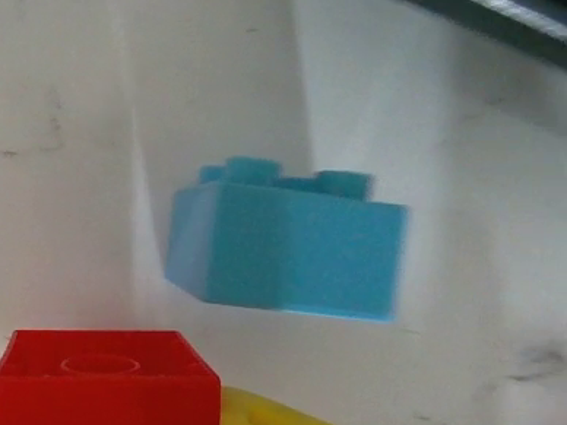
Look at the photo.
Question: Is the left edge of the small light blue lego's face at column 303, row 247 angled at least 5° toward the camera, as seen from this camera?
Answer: yep

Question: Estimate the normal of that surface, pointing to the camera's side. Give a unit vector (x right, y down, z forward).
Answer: (0.38, -0.03, -0.93)

